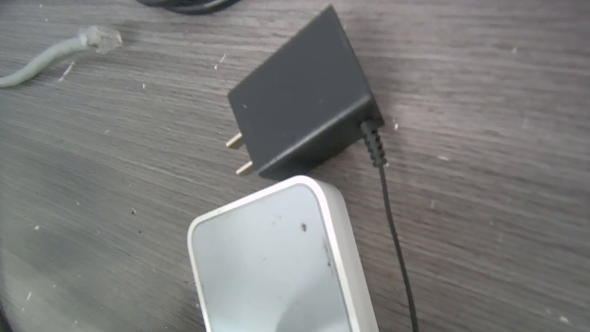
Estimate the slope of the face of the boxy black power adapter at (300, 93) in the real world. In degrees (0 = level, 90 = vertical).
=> 0°
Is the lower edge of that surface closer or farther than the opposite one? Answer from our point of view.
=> Closer
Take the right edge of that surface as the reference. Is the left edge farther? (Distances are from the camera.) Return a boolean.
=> True
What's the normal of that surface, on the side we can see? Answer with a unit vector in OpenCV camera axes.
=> x=-0.48, y=-0.15, z=-0.87
